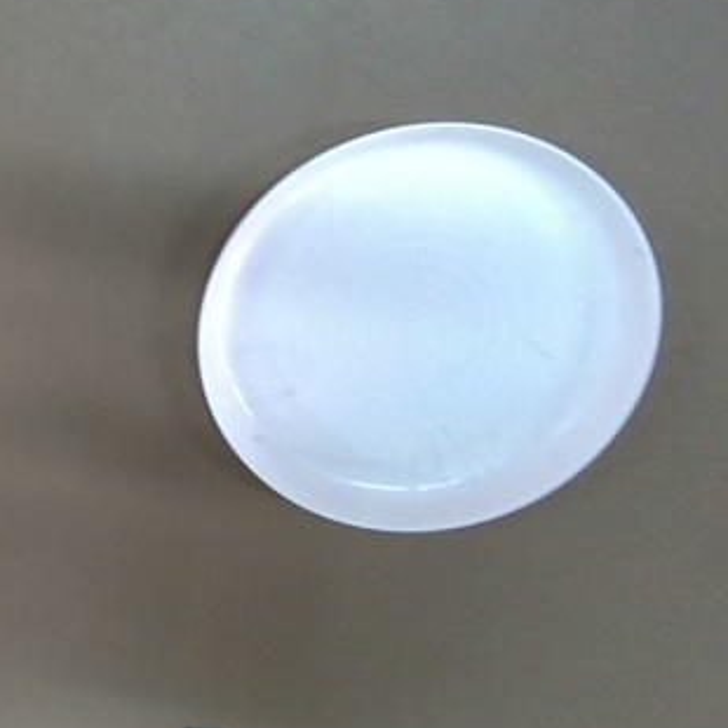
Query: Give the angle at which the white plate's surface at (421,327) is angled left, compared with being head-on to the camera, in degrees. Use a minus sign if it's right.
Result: -9
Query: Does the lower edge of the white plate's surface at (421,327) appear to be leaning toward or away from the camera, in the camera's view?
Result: away
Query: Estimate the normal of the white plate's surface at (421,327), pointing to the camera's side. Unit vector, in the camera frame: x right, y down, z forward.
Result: [0.10, 0.32, -0.94]
